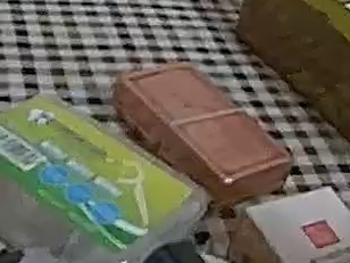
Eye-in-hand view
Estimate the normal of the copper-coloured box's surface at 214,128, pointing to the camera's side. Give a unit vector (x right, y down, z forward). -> x=0.24, y=-0.78, z=-0.57
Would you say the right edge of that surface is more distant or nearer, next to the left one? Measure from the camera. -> More distant
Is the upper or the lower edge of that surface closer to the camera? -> The lower edge
